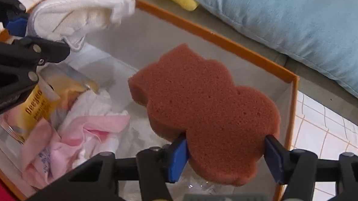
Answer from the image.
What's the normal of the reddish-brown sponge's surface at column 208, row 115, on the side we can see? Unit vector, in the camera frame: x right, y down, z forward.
(-0.12, -0.47, -0.87)

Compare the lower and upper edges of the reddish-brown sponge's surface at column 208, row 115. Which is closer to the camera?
Lower

